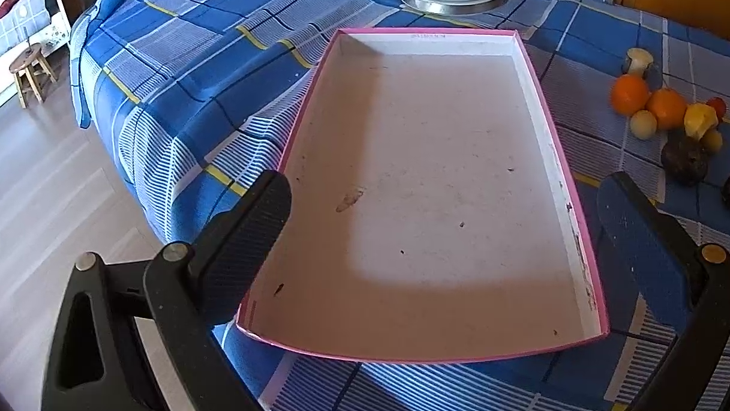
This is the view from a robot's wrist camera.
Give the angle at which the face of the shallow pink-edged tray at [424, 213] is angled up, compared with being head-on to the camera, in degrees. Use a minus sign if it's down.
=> 32
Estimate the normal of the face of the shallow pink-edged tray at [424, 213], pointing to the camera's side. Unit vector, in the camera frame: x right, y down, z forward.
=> [-0.12, -0.55, -0.83]
